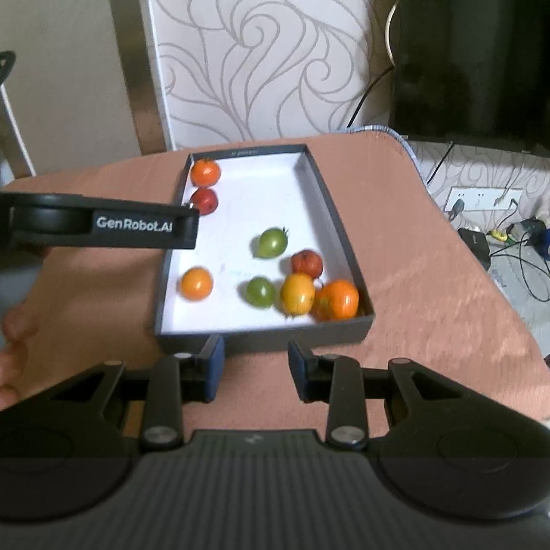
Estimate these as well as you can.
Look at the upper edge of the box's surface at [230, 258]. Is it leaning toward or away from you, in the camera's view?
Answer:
Away.
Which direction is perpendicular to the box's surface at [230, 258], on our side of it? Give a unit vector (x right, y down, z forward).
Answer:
x=-0.02, y=-0.67, z=-0.74
